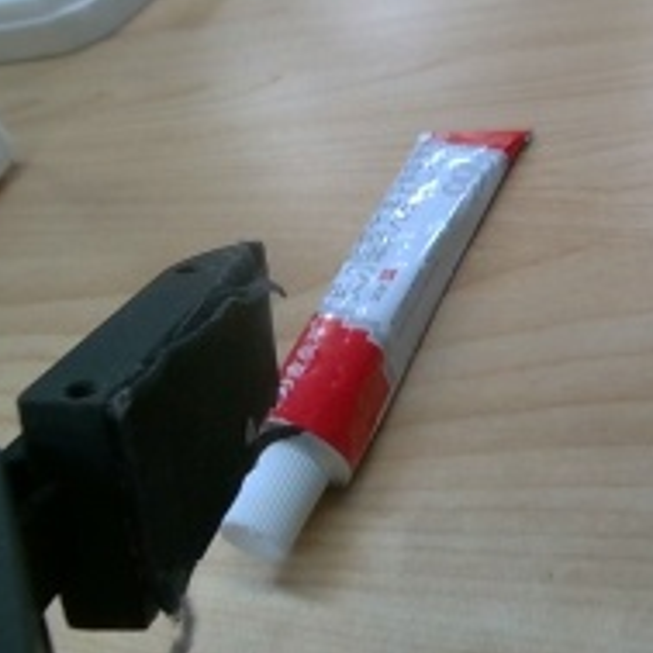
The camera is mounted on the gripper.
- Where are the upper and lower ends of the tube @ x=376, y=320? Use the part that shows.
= x=485, y=109 and x=255, y=554
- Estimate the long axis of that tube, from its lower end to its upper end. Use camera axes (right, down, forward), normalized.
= x=0.41, y=-0.73, z=0.55
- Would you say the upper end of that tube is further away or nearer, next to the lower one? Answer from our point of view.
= further away
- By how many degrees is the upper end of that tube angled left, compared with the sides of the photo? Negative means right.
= -27
